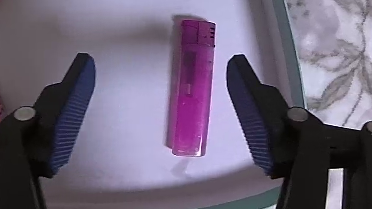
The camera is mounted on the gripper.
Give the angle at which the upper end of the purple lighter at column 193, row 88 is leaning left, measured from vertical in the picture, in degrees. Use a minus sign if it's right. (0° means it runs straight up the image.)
-8
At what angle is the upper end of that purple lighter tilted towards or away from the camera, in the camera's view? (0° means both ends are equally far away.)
4 degrees towards
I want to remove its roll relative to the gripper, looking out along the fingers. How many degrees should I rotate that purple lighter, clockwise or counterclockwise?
Turn it 10 degrees counterclockwise
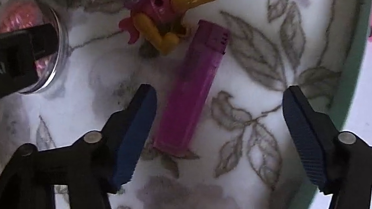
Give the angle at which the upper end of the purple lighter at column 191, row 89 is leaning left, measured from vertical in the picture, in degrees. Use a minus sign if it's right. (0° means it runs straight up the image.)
-21
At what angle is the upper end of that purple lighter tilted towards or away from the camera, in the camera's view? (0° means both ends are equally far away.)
4 degrees towards
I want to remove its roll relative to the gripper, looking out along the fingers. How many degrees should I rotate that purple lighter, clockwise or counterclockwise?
Turn it 23 degrees counterclockwise
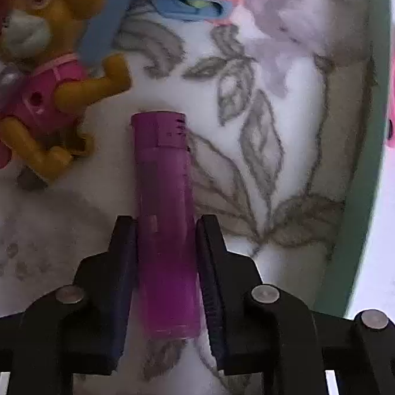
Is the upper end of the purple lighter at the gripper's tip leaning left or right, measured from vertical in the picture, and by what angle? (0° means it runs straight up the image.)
4 degrees left
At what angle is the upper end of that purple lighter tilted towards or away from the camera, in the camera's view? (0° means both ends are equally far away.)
3 degrees away
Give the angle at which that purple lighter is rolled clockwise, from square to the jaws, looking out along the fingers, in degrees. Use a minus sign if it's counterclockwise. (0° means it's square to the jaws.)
-5
